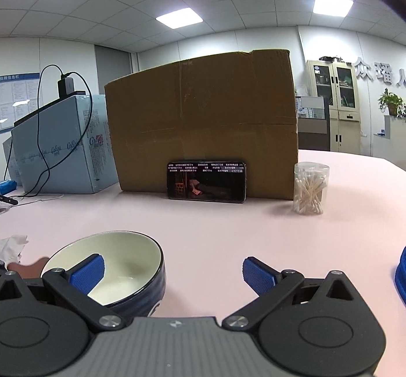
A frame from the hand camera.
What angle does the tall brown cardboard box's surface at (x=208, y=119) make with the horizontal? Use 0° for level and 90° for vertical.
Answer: 87°
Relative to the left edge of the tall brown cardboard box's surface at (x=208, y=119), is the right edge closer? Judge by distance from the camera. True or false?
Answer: true
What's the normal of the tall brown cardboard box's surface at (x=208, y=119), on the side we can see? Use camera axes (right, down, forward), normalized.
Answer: x=-0.33, y=0.29, z=-0.90
